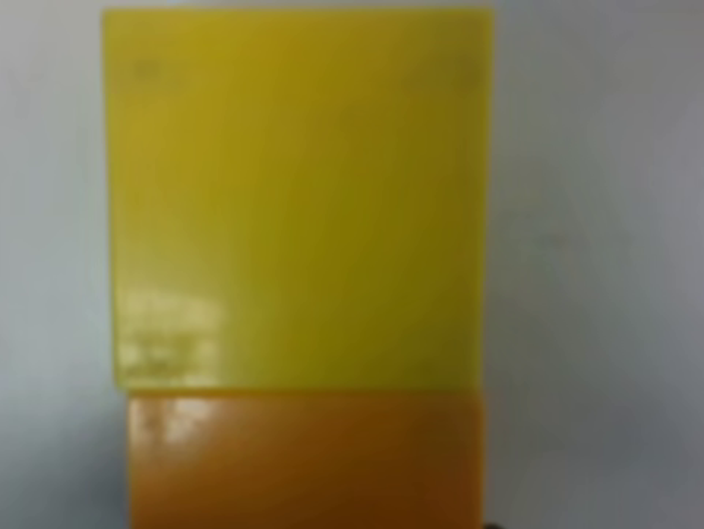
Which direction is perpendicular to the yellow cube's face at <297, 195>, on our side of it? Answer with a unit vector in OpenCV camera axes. x=0.07, y=0.03, z=-1.00
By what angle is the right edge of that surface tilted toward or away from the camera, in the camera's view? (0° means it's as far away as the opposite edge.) 0°.
